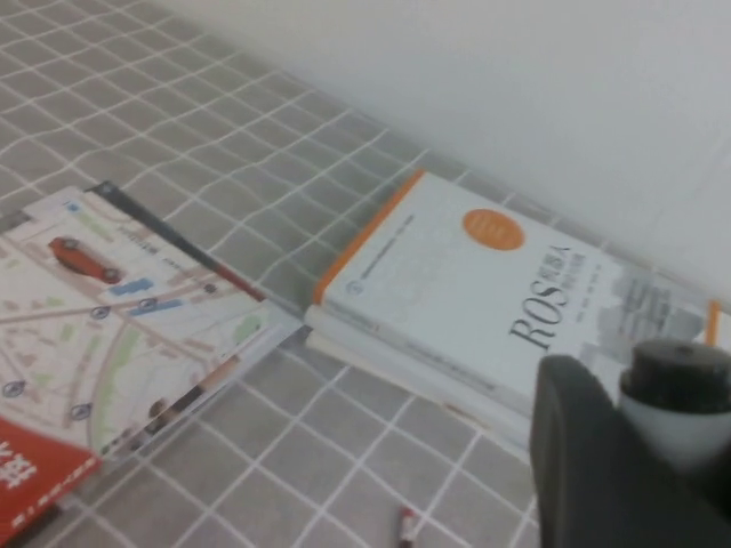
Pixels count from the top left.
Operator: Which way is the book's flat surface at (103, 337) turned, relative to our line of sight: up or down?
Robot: Up
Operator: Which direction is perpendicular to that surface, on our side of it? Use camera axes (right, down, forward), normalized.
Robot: [0.20, -0.72, -0.66]
